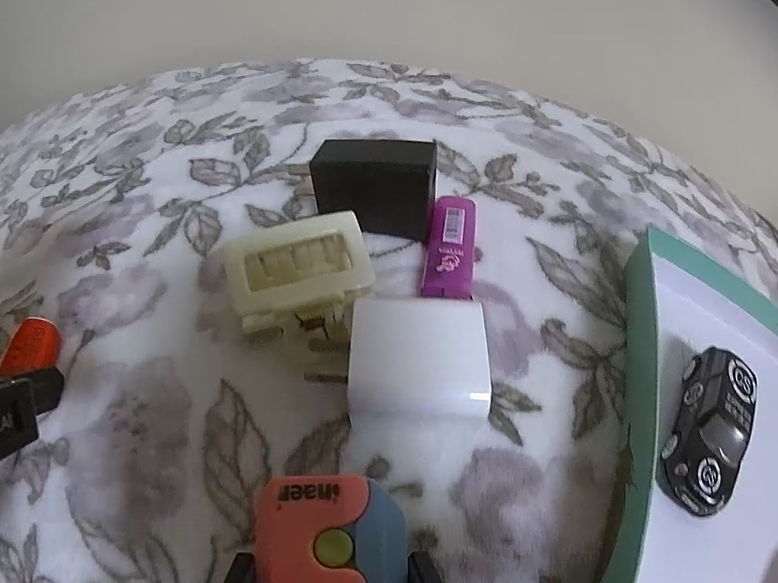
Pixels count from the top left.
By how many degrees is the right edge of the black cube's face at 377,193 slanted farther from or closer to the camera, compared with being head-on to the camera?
16° closer to the camera
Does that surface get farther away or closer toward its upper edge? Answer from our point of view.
closer
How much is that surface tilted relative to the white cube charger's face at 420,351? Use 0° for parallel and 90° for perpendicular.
84°
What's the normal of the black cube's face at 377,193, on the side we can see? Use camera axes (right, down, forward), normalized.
(-0.23, 0.67, -0.70)
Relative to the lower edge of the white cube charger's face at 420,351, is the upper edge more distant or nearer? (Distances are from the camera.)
more distant
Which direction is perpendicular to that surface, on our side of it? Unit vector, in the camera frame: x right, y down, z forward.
(0.00, -0.64, -0.76)
